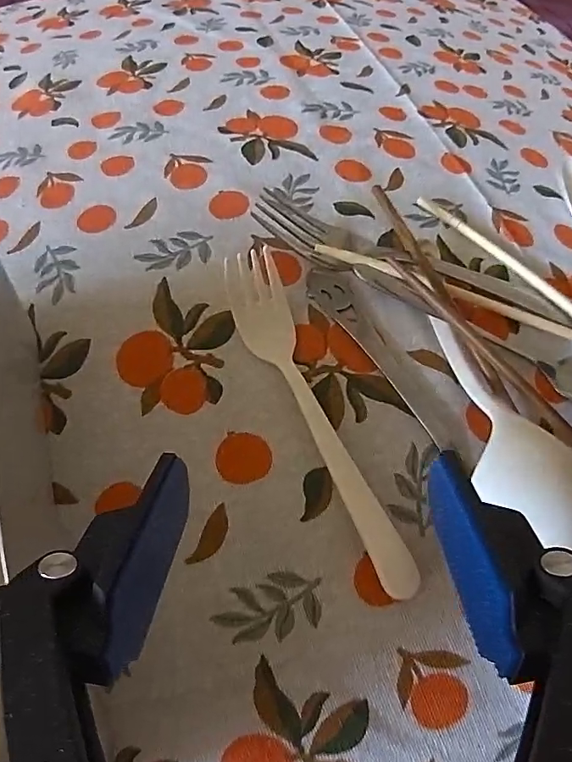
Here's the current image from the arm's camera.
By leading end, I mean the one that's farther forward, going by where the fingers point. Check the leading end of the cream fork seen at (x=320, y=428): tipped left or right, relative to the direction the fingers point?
Left.
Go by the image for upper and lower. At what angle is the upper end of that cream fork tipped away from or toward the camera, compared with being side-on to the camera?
Away from the camera by 23 degrees.
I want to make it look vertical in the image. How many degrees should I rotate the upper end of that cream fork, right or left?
Turn it right by 28 degrees.
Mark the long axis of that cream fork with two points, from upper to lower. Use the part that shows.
(x=231, y=256) and (x=412, y=597)
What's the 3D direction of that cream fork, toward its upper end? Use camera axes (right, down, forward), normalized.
x=-0.41, y=-0.80, z=0.44
